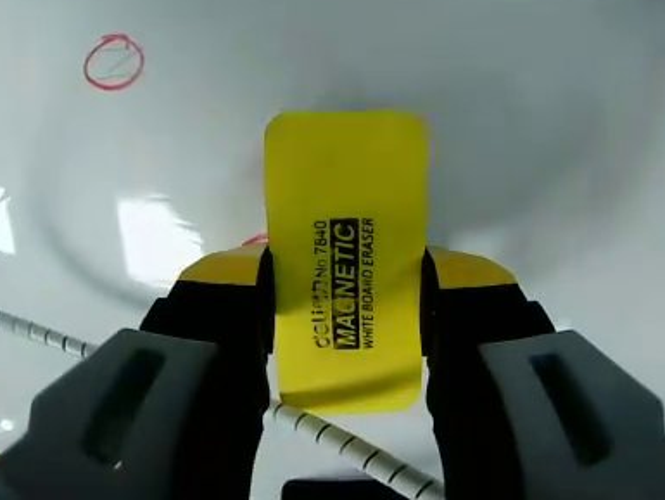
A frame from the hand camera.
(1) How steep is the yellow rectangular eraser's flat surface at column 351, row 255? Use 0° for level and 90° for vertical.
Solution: 6°
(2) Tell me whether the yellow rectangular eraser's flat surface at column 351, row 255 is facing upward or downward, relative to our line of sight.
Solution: down
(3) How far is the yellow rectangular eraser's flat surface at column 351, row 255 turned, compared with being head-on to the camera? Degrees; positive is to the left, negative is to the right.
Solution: 0
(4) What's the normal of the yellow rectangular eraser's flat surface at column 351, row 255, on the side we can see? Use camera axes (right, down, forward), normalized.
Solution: x=-0.05, y=0.22, z=-0.97
